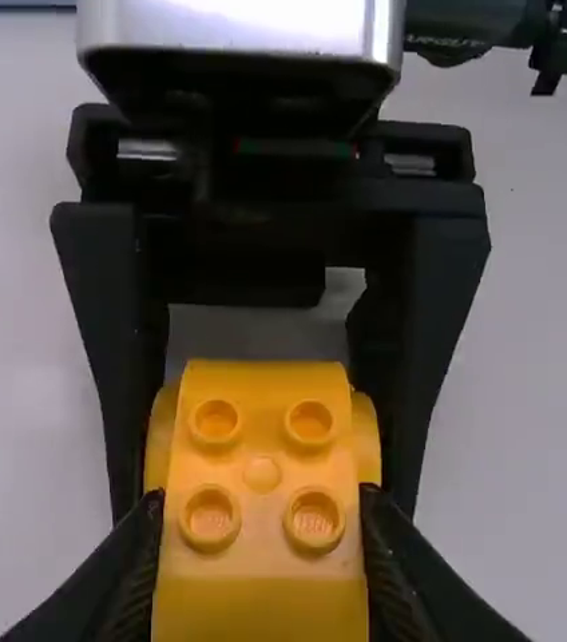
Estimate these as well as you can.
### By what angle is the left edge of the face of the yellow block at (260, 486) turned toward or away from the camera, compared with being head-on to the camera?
toward by 1 deg

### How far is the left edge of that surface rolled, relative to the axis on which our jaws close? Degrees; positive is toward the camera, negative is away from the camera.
1

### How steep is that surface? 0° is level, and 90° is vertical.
2 deg

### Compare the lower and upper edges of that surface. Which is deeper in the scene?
upper

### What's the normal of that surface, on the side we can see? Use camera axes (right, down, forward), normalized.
x=0.05, y=-0.61, z=-0.79

